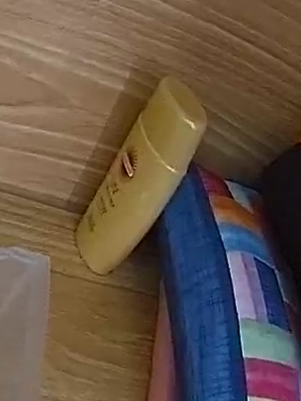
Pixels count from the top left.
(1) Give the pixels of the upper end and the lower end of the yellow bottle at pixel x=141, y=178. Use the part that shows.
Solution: x=186, y=86 and x=88, y=266
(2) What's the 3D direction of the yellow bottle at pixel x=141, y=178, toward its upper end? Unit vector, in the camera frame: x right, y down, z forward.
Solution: [0.48, -0.72, -0.49]
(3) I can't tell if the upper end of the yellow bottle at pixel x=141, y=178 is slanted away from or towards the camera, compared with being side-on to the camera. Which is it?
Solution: Towards
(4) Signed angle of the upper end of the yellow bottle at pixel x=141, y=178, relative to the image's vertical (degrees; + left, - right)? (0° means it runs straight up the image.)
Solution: -29
